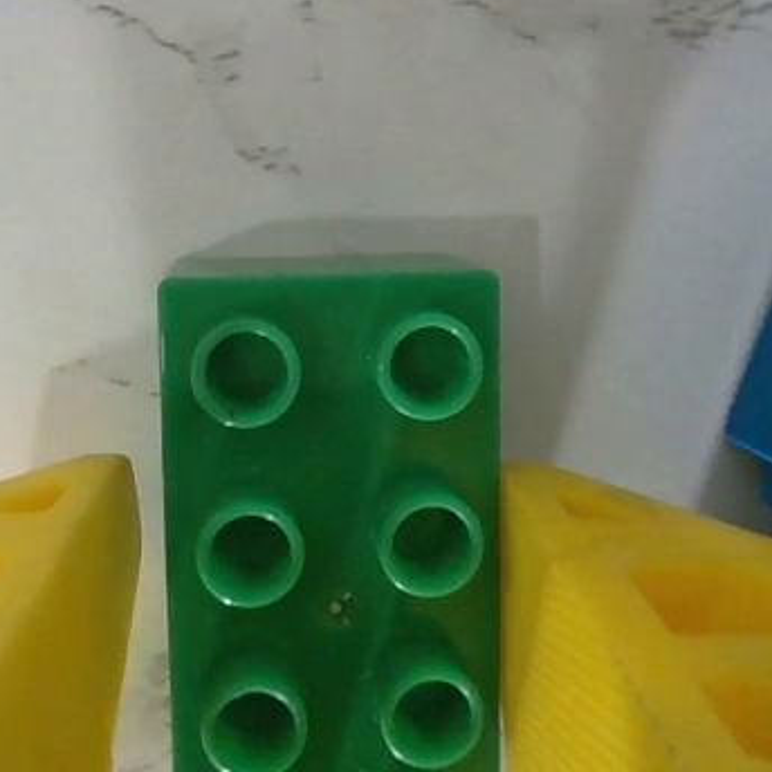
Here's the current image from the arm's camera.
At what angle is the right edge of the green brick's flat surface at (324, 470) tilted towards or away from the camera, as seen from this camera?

3 degrees away

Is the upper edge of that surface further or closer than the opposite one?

closer

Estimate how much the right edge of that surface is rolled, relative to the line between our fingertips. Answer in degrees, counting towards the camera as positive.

-3

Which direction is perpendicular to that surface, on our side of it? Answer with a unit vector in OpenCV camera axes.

x=0.12, y=0.24, z=-0.96

